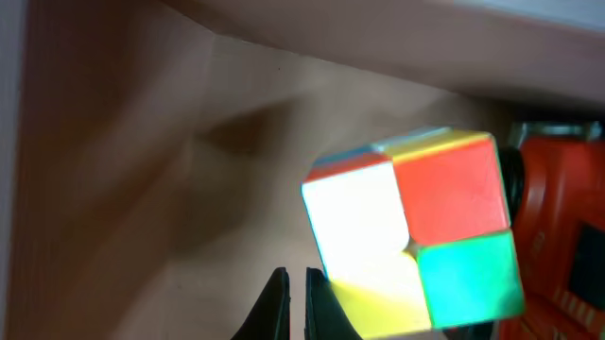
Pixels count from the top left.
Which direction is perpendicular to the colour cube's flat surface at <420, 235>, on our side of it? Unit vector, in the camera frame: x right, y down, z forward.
[-0.10, 0.12, -0.99]
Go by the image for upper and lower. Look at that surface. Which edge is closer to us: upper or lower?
Upper.
